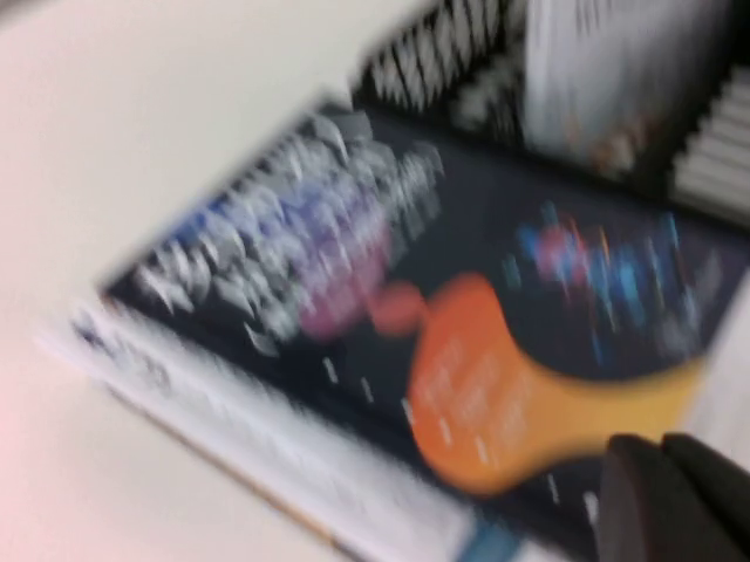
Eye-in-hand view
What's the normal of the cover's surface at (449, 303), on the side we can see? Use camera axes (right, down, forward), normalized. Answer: [-0.06, -0.63, -0.77]
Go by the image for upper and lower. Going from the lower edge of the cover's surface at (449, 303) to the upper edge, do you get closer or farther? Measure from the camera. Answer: Farther.
